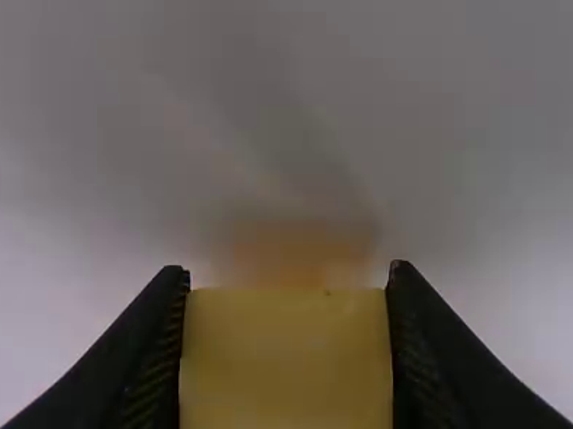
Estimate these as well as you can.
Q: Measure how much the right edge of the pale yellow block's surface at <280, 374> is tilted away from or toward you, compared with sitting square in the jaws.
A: Away by 1°
